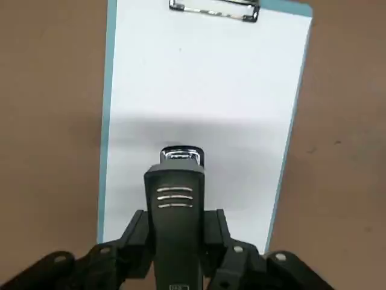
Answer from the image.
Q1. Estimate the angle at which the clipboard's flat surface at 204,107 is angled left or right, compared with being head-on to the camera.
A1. 7 degrees right

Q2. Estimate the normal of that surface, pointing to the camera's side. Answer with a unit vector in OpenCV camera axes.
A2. [0.07, 0.19, -0.98]

